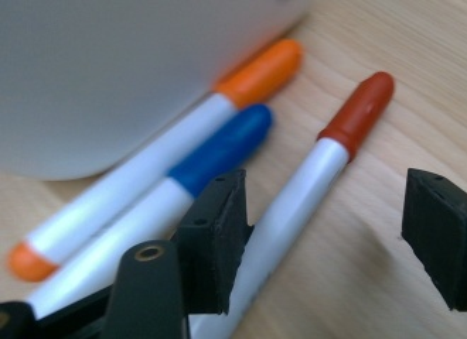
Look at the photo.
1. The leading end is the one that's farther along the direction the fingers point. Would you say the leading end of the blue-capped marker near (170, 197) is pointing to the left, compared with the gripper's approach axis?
no
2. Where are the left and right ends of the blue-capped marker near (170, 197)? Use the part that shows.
(34, 314) and (269, 111)
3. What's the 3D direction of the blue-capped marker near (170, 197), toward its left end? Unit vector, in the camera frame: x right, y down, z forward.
x=-0.71, y=0.66, z=-0.23
